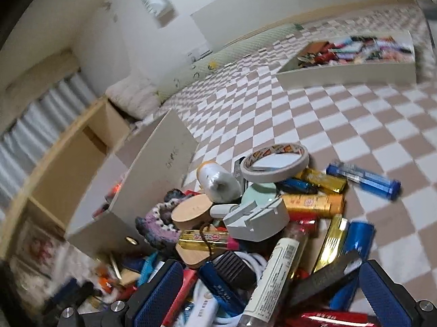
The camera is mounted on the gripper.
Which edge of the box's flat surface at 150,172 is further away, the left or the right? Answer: Right.
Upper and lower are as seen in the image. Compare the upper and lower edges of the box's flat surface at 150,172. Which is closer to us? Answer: Lower.
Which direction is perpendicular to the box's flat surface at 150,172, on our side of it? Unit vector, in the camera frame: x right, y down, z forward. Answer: x=0.84, y=-0.35, z=-0.42
